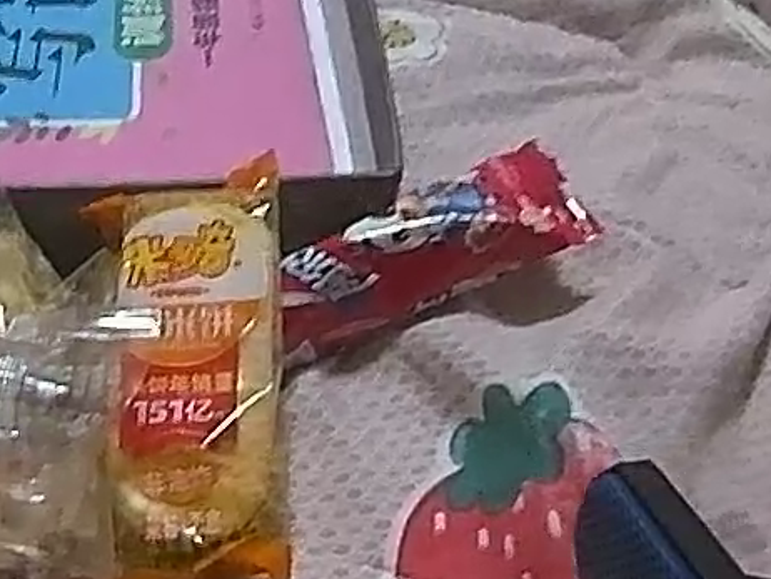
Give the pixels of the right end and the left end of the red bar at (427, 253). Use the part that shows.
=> (578, 175) and (274, 327)
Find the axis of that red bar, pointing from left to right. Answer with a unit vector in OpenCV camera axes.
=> x=0.90, y=-0.44, z=0.09
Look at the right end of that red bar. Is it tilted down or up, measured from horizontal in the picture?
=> Up.
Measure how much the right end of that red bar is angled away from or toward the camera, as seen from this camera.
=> Away by 8 deg.
